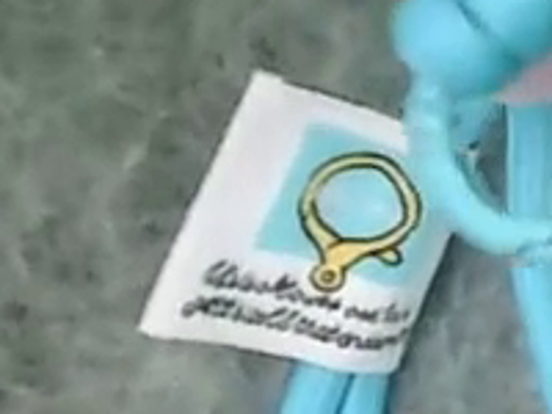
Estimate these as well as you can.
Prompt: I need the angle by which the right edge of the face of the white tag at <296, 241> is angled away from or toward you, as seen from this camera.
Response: 3 deg toward

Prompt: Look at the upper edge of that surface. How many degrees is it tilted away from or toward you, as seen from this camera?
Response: 5 deg toward

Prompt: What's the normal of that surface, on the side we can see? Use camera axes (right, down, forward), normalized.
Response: x=-0.06, y=0.07, z=-1.00

